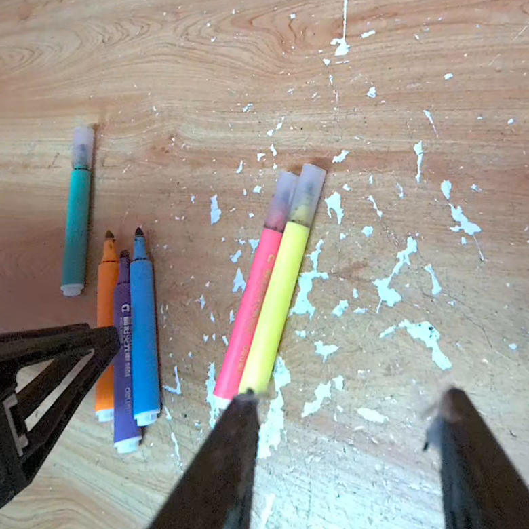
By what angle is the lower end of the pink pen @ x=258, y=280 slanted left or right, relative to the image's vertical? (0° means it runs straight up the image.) Left by 16°
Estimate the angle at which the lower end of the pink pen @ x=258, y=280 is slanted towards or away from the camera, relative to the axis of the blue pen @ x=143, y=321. Away by 19°
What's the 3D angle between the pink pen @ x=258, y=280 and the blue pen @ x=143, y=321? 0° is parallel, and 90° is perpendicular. 33°
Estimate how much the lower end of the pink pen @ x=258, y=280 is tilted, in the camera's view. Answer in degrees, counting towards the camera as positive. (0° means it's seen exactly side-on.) -2
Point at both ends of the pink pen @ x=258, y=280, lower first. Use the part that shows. x=223, y=403 and x=289, y=172
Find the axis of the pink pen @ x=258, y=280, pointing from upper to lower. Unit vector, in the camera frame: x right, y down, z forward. x=-0.28, y=0.96, z=-0.01
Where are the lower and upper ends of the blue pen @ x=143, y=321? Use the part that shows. x=148, y=424 and x=139, y=227
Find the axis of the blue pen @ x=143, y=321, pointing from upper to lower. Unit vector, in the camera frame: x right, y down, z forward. x=0.19, y=0.93, z=-0.32
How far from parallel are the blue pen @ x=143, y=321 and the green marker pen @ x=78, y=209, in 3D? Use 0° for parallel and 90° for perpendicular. 5°
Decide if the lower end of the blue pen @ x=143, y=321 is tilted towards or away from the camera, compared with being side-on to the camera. Towards
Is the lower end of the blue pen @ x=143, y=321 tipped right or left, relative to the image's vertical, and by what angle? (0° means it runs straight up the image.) Right by 3°
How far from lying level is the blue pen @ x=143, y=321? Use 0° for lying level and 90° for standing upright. 1°
